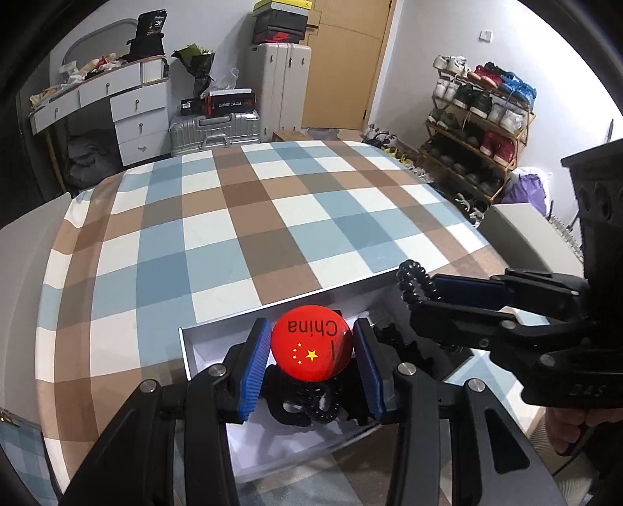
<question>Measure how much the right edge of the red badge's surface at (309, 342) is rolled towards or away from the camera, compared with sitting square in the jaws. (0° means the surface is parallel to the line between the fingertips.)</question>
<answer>2° towards.</answer>
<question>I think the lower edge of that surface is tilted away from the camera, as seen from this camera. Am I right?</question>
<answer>No.</answer>
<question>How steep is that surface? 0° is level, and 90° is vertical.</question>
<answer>9°.</answer>
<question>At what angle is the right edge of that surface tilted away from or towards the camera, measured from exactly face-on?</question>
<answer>1° towards.</answer>
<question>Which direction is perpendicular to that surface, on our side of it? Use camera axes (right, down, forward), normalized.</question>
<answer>(-0.02, -0.66, -0.75)</answer>
